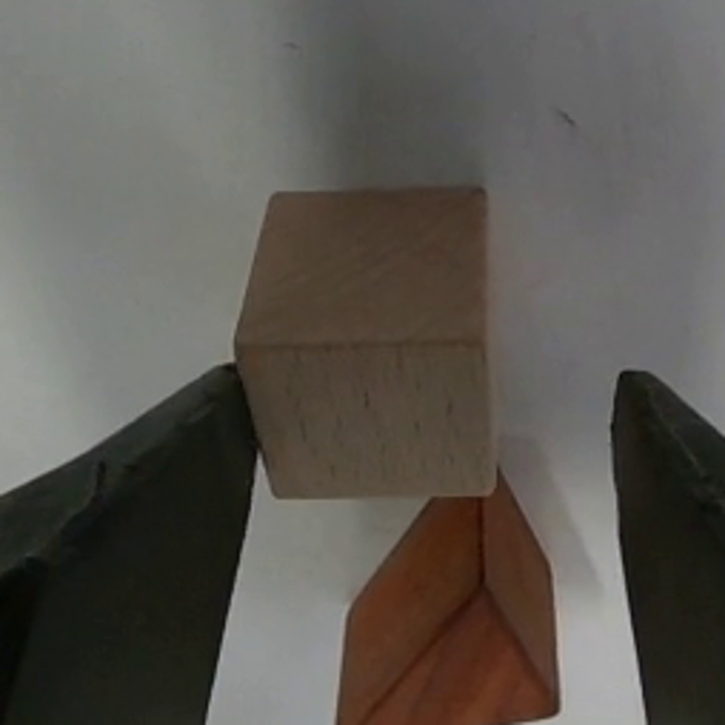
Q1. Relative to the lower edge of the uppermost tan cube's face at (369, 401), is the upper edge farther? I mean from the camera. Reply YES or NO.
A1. NO

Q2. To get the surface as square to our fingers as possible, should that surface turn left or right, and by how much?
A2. Turn it 2 deg right

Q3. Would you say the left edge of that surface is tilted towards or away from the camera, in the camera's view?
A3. Away

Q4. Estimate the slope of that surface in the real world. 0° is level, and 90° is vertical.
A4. 2 deg

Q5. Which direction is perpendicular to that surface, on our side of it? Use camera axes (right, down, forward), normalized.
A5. (-0.12, 0.71, -0.70)

